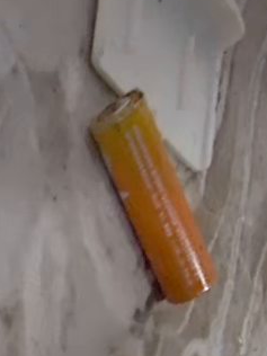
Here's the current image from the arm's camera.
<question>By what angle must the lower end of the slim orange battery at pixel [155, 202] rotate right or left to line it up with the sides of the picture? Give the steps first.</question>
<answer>Ends: lower [194, 299]; upper [115, 101]
Result: Turn it left by 22 deg.</answer>
